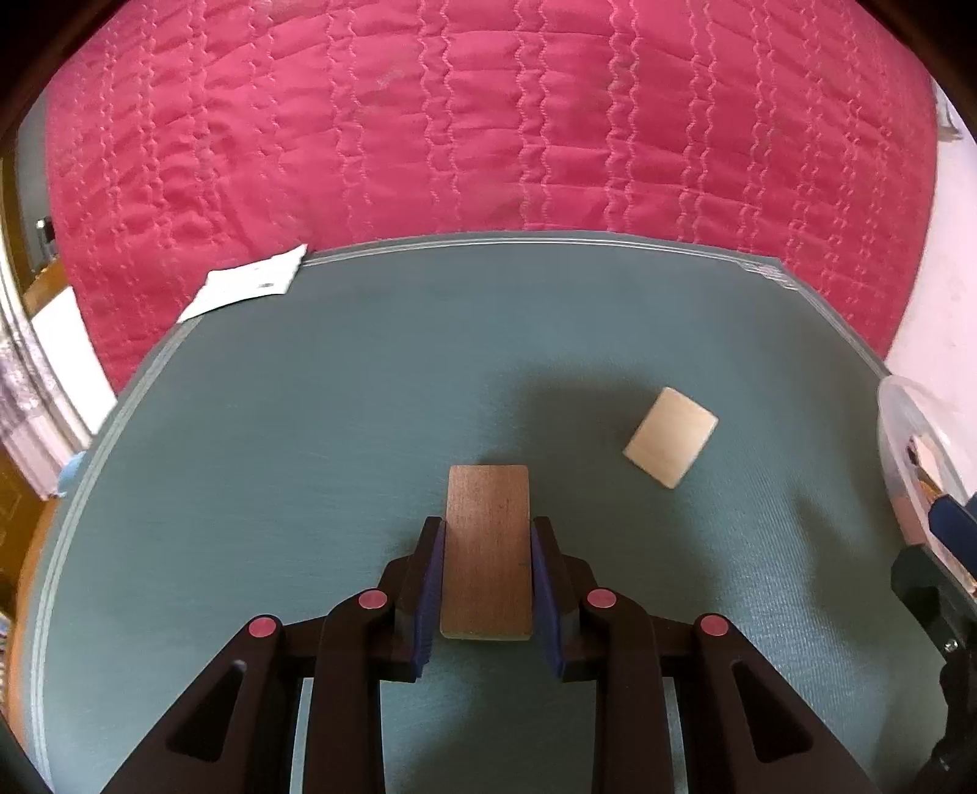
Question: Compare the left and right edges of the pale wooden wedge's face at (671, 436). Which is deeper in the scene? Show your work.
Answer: Normal (right, down, forward): [-0.66, -0.25, -0.70]
Result: Left

